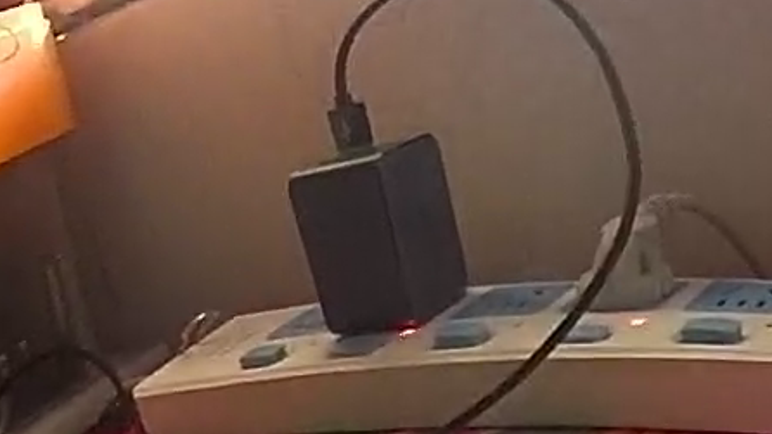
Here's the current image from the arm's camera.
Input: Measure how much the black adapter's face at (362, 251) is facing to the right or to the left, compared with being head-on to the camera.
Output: 28 degrees to the left.
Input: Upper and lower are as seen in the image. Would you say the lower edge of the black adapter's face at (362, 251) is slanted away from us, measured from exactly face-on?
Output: Yep.
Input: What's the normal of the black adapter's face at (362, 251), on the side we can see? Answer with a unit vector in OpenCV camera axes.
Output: (-0.44, 0.27, -0.86)
